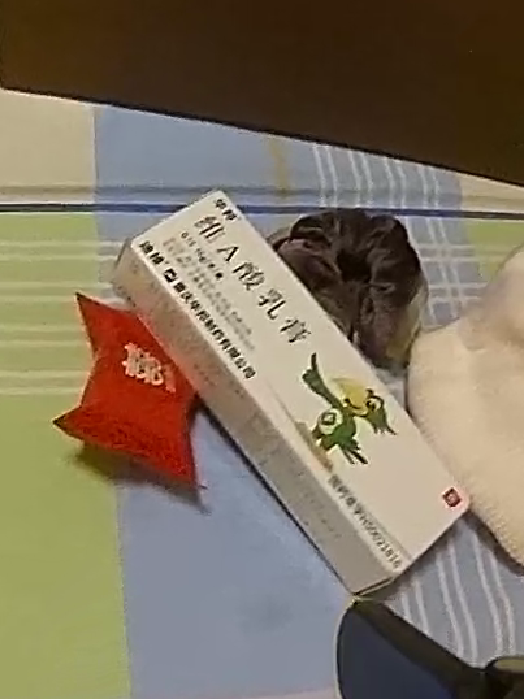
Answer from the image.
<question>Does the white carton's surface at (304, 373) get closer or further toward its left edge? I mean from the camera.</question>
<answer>Closer.</answer>
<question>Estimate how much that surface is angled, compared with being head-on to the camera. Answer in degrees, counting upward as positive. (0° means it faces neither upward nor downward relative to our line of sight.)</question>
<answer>25</answer>
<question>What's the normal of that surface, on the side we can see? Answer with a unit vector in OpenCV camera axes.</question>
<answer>(0.34, -0.41, -0.85)</answer>
